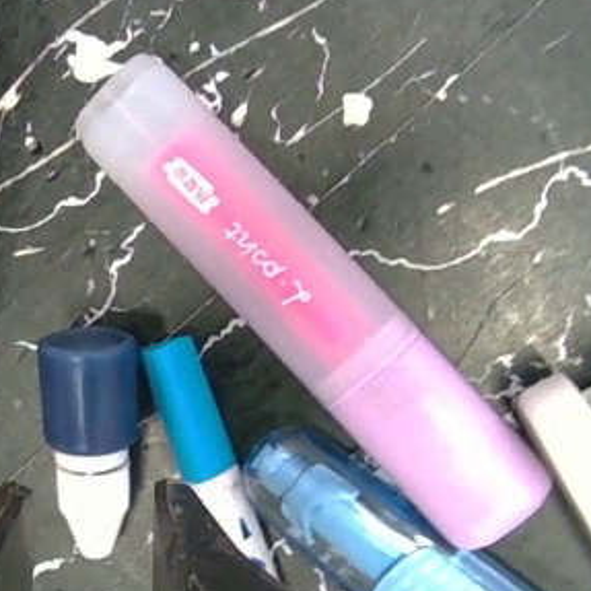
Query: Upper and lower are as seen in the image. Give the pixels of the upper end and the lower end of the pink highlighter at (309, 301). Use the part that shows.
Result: (106, 84) and (517, 526)
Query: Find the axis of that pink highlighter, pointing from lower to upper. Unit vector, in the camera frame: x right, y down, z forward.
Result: [-0.68, -0.73, 0.03]
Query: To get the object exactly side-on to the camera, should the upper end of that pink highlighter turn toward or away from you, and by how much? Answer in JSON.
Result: {"turn": "toward", "degrees": 1}
